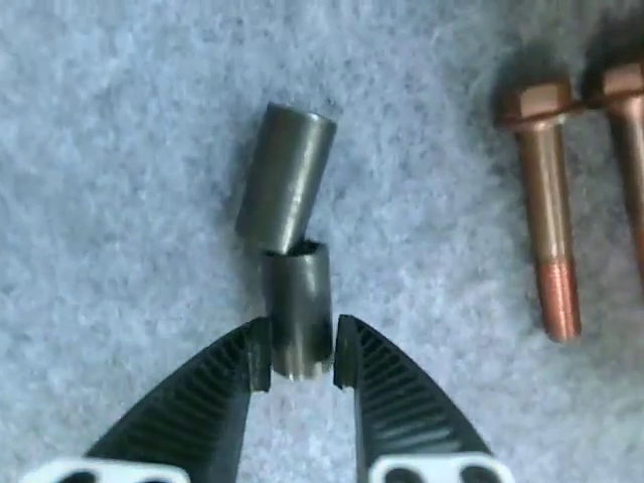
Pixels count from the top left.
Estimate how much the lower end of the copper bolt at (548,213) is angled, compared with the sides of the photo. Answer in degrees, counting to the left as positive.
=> -7
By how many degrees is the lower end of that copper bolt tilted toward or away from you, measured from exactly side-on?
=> away by 20°
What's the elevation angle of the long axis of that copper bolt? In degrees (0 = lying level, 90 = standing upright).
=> 1°
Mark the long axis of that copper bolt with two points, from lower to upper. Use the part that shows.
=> (564,341) and (532,86)
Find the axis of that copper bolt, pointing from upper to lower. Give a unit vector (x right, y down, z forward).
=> x=0.26, y=0.92, z=0.29
